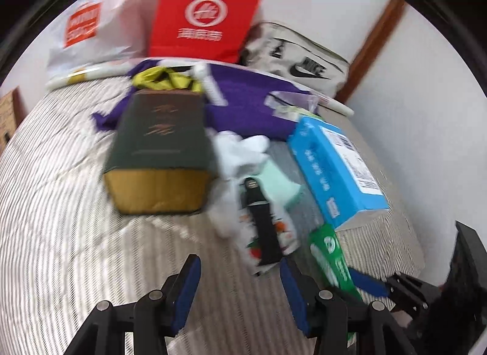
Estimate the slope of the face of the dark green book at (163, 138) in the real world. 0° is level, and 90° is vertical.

1 degree

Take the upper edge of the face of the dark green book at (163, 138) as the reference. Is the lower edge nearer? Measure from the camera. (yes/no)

yes

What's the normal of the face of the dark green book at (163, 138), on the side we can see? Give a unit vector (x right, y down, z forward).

(0.33, -0.62, -0.71)

